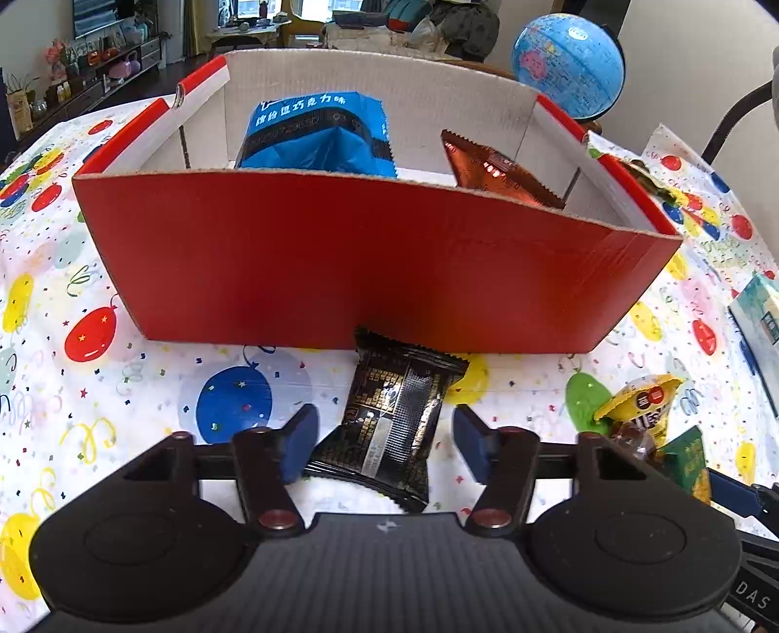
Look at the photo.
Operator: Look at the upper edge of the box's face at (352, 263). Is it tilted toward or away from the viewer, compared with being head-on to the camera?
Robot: toward
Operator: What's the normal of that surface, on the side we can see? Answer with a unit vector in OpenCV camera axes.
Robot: [0.05, 0.83, -0.56]
